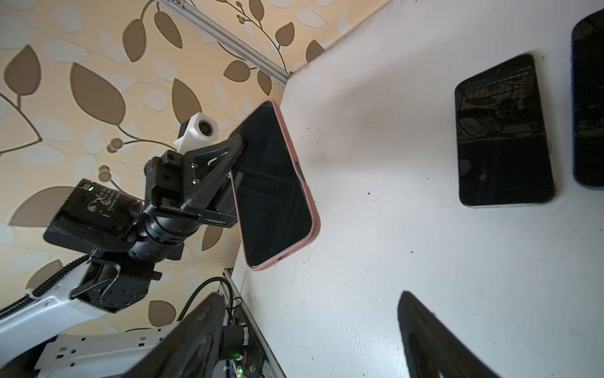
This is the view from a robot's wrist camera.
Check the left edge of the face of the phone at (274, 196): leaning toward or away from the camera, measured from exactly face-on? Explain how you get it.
Normal (right, down, forward): [-0.60, -0.24, -0.76]
Result: Away

